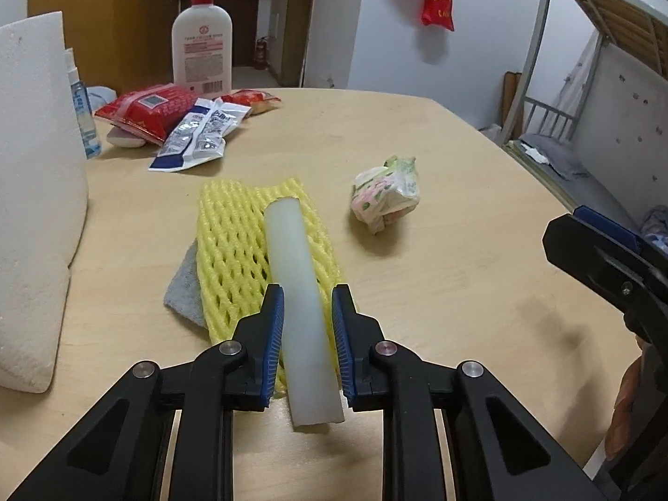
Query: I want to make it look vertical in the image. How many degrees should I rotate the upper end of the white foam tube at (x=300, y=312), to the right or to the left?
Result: turn it 9° right
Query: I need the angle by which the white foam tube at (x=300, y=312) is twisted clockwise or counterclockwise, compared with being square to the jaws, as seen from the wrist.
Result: 12° CCW
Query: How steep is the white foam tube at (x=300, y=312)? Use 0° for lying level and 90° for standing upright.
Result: 20°
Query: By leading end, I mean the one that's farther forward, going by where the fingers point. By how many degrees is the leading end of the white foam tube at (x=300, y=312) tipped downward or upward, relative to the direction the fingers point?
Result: 48° up
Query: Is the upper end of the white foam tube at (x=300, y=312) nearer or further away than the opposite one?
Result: further away
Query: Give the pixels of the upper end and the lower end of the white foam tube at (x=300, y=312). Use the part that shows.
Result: (x=282, y=198) and (x=320, y=425)
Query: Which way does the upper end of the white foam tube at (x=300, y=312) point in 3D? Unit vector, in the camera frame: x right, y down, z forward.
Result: (-0.20, -0.93, 0.32)
